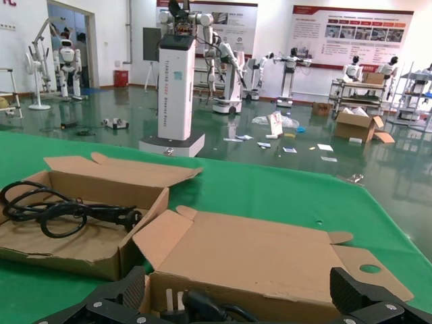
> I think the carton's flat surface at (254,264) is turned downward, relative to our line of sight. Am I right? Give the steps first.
Normal (right, down, forward): [0.13, -0.98, -0.15]
Result: No
